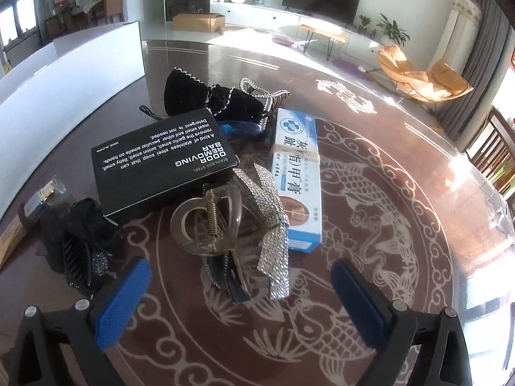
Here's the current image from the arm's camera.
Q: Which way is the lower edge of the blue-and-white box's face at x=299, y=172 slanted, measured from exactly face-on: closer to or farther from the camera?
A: closer to the camera
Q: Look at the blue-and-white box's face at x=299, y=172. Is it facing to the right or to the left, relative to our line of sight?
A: to the right
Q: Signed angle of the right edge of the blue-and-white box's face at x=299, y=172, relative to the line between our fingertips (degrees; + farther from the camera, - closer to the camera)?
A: 4
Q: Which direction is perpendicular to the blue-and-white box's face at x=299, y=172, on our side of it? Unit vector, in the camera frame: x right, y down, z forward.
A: x=0.14, y=-0.55, z=-0.82
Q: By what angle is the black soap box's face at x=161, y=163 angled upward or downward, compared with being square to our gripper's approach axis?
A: upward by 35 degrees
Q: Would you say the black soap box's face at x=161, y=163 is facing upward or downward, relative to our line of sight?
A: upward
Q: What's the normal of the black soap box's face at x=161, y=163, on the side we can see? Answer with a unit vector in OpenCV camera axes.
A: x=0.27, y=-0.35, z=-0.90
